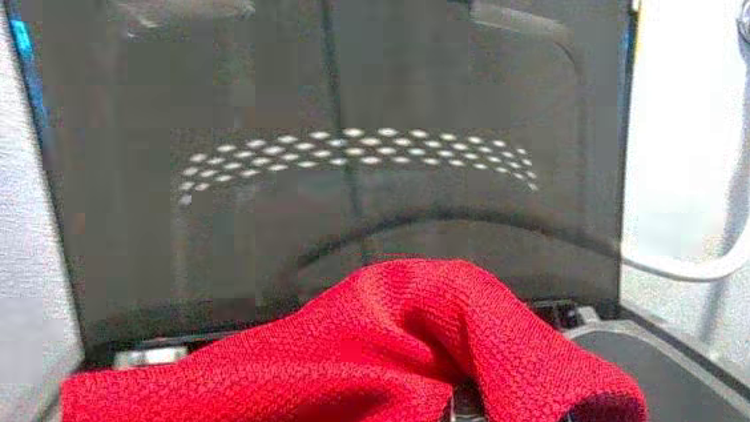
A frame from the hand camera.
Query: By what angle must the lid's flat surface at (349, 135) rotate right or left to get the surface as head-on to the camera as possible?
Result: turn it left by 8 degrees
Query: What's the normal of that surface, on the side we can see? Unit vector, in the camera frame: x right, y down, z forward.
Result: x=0.18, y=0.17, z=-0.97
